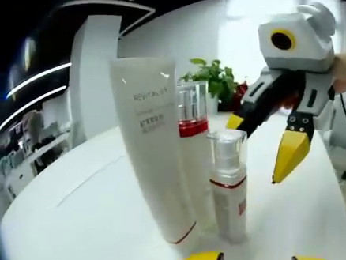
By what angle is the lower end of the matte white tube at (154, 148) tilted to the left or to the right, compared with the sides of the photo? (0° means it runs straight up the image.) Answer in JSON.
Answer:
{"direction": "right", "degrees": 10}
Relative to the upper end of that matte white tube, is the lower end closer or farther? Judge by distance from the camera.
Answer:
farther
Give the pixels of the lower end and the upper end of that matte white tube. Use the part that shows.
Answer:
(182, 242) and (148, 53)
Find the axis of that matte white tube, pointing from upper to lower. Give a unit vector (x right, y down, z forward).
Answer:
x=0.15, y=0.98, z=0.14
